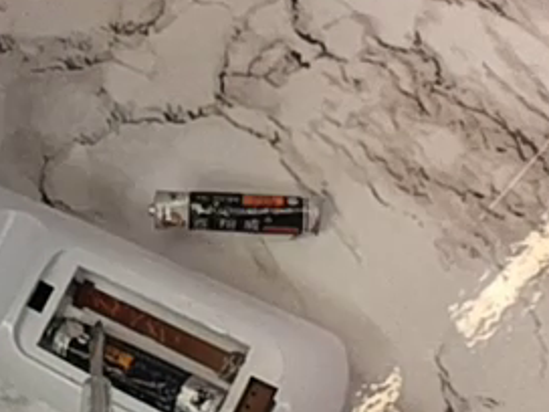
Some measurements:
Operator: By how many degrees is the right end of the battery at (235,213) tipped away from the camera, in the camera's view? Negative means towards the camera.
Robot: 4
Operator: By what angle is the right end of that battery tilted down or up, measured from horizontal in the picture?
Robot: 3 degrees down
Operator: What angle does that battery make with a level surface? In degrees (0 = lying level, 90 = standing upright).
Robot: 20 degrees
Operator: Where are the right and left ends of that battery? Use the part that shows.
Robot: (320,217) and (150,208)
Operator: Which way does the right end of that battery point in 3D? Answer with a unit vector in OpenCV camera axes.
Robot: (0.99, 0.05, 0.12)
